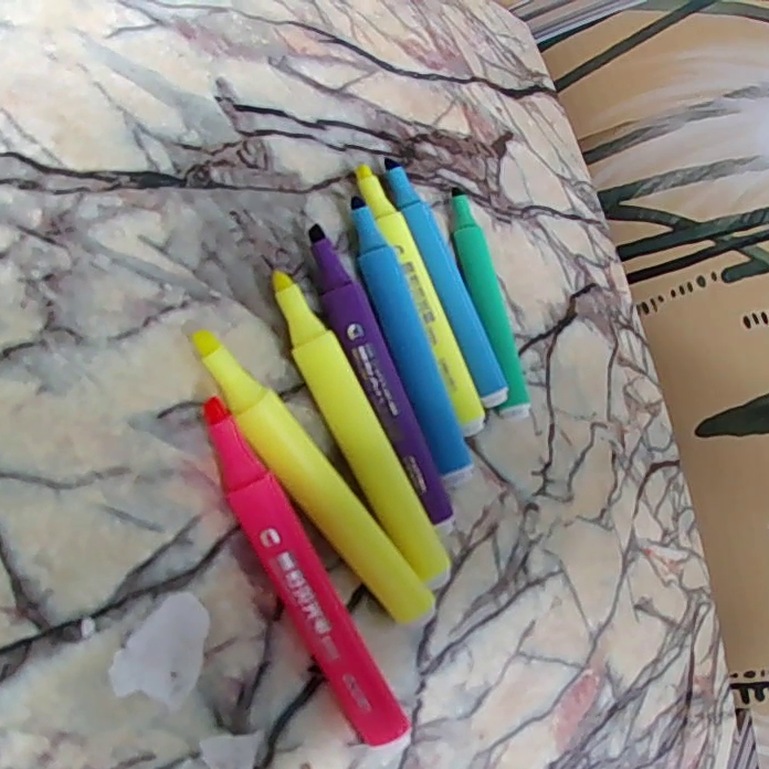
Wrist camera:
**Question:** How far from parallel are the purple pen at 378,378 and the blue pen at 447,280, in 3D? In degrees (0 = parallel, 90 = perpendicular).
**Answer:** 3 degrees

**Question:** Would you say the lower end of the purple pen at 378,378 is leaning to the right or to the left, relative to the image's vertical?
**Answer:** to the right

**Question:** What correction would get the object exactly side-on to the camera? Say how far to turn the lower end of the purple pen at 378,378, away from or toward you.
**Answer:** turn it away from me by 1 degree

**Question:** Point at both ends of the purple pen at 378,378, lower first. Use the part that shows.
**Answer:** 447,531 and 311,227

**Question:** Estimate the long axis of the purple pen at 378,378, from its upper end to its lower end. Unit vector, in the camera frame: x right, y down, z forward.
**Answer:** (0.41, 0.91, 0.00)

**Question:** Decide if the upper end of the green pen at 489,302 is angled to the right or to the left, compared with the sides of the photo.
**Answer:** to the left

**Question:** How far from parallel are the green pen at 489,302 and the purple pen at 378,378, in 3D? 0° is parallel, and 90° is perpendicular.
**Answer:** 15 degrees

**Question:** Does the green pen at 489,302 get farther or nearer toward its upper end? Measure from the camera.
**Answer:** farther

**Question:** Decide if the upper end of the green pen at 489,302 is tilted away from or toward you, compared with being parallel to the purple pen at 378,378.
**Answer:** away from me

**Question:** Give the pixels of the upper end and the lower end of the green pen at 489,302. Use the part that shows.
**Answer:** 451,191 and 526,415

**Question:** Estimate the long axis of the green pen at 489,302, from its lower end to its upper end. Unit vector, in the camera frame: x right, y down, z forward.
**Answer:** (-0.27, -0.93, 0.23)

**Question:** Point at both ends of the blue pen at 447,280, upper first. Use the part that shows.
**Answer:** 390,159 and 501,403

